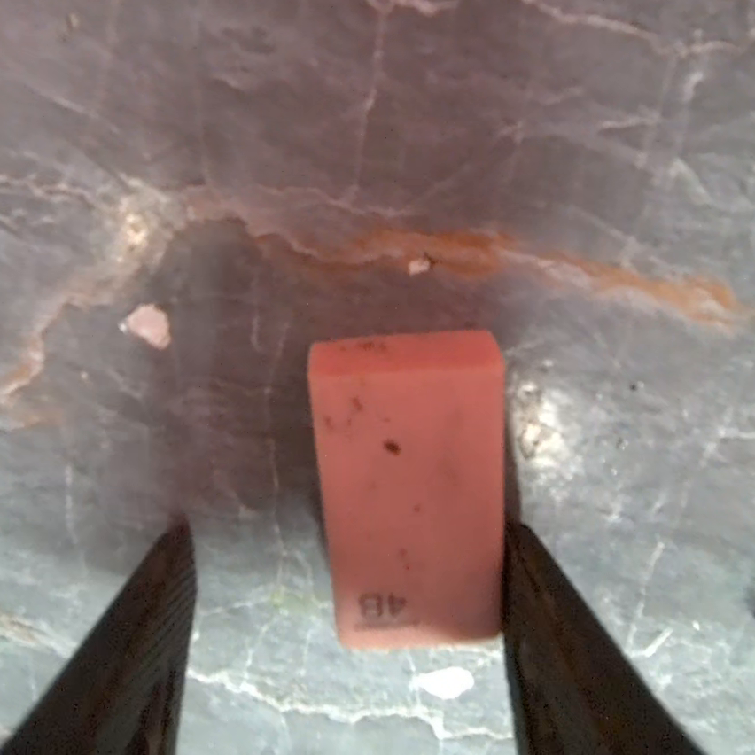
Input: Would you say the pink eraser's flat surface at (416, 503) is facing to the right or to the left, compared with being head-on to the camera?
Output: Right.
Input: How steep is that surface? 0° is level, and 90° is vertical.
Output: 2°.
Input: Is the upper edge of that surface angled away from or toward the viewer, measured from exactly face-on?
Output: Toward.
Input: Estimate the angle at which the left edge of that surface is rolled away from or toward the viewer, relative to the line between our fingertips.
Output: Toward by 1°.
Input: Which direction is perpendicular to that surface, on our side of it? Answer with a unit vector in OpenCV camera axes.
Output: [0.07, 0.52, -0.85]
